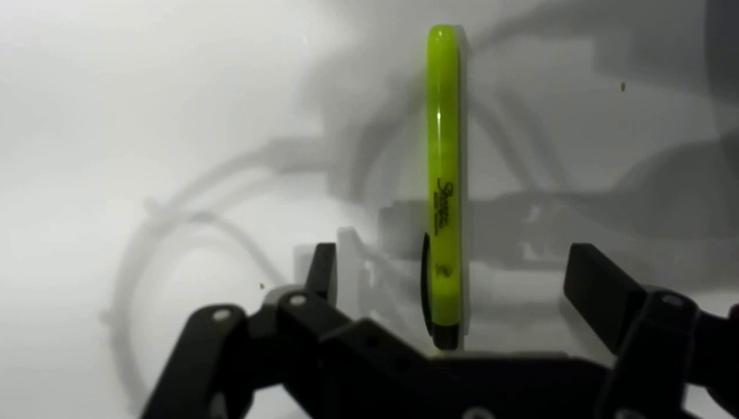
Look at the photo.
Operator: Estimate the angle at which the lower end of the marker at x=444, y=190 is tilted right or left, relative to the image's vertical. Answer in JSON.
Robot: {"direction": "left", "degrees": 1}
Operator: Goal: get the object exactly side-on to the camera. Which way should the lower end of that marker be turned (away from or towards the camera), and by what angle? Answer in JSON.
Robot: {"turn": "towards", "degrees": 15}
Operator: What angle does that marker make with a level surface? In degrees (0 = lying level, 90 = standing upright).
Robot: 0 deg.
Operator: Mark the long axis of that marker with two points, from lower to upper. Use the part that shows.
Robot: x=442, y=349 and x=446, y=25
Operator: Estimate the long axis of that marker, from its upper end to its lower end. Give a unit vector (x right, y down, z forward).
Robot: x=0.04, y=0.96, z=0.27
